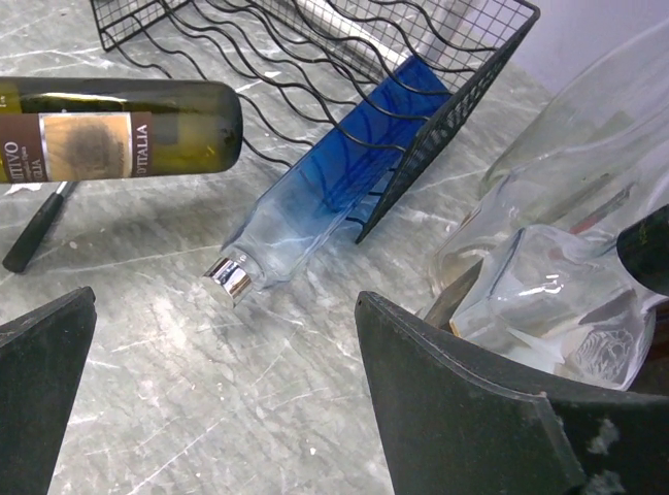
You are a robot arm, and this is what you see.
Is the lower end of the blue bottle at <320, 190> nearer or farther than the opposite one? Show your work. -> Ends: lower <223, 296>; upper <430, 70>
Axis, upper to lower (right, down, forward): (-0.54, 0.66, -0.52)
Result: Nearer
